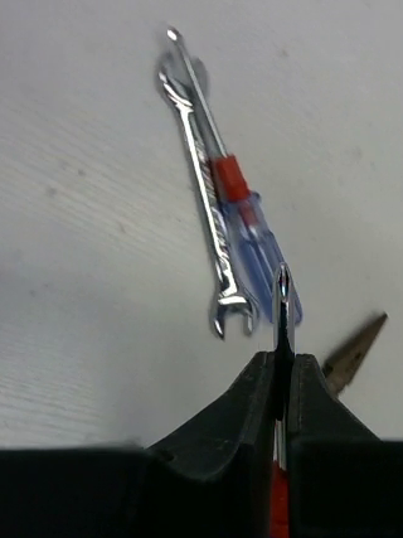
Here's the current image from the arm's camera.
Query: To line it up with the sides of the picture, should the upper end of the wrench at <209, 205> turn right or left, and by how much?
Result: Turn it 14 degrees right
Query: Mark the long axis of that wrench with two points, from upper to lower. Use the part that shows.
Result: <173, 56> and <241, 336>
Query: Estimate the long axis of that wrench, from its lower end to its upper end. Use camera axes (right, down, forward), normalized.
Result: [-0.24, -0.94, -0.23]
